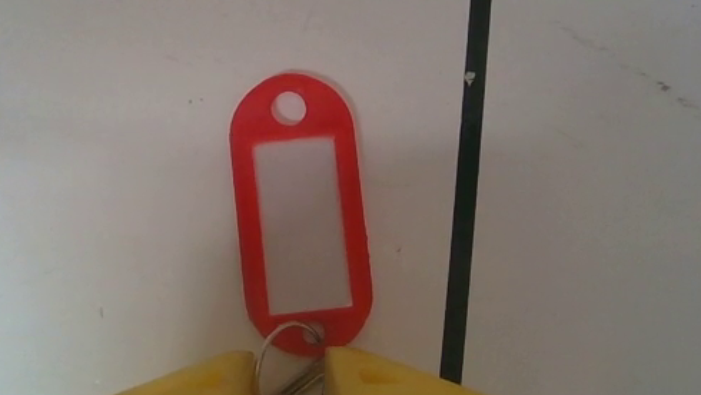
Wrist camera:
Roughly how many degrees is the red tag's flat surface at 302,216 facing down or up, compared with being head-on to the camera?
0 degrees
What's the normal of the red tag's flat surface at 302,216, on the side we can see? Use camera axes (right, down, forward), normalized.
(0.13, -0.03, -0.99)
